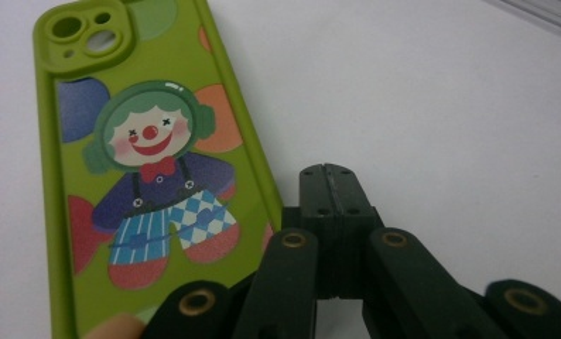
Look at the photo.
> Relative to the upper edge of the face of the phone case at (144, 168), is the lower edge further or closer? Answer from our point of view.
closer
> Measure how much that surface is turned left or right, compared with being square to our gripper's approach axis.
left by 2 degrees
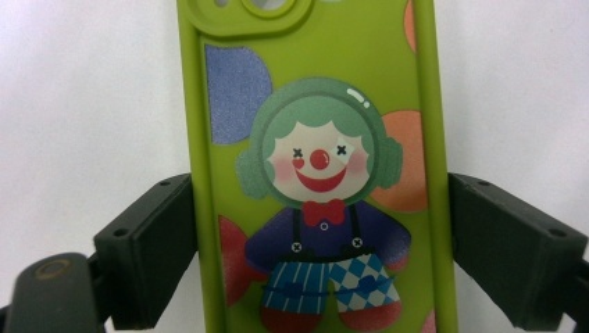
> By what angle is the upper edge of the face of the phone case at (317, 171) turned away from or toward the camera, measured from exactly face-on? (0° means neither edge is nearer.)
toward the camera by 3 degrees
